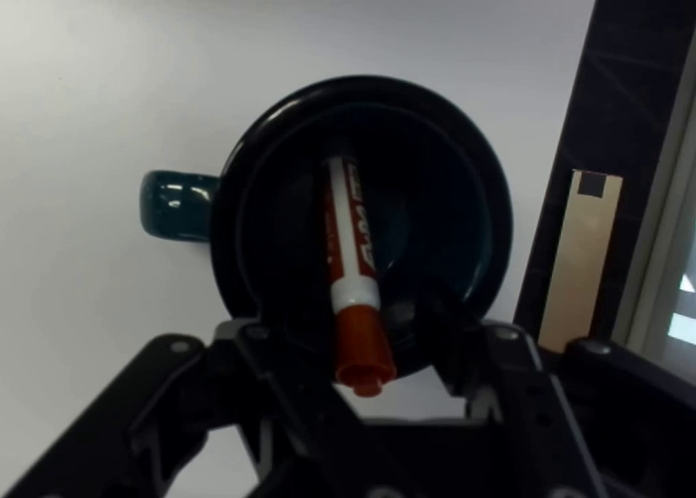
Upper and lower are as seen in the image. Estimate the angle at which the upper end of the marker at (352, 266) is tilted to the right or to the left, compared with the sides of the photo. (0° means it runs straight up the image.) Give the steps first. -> Ends: upper (338, 140); lower (365, 396)
Result: Left by 6°
